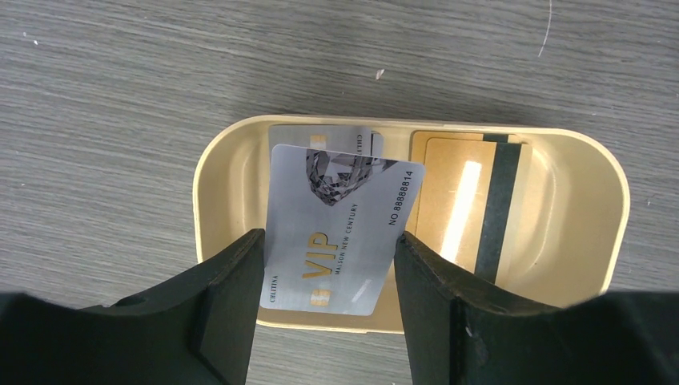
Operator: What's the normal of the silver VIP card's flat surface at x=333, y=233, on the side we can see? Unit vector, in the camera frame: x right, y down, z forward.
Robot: x=0.00, y=0.54, z=-0.84
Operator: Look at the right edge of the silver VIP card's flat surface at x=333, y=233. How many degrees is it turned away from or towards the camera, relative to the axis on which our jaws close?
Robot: Towards the camera by 1 degree.
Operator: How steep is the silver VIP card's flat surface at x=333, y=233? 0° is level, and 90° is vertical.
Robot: 19 degrees.
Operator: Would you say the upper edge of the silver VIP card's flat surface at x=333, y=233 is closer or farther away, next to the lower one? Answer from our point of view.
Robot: Closer.
